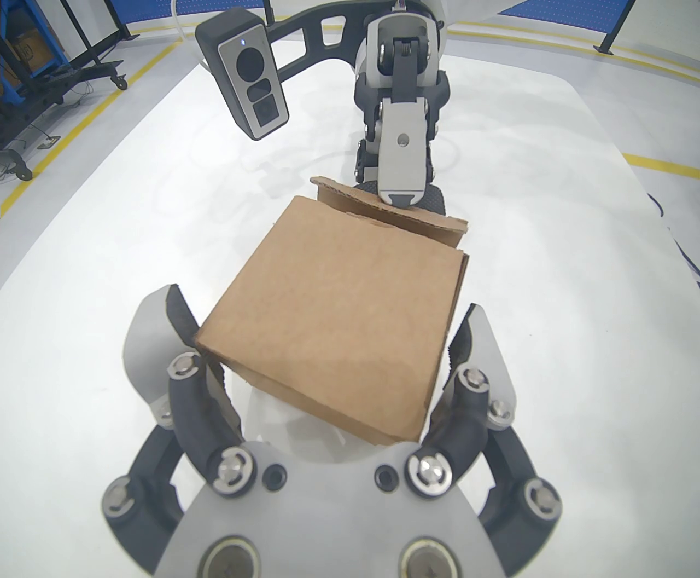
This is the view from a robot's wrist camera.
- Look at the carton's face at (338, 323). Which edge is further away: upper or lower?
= The upper edge
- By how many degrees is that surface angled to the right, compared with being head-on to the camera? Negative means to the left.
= 4
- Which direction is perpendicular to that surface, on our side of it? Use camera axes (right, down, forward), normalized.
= [0.11, -0.41, -0.90]
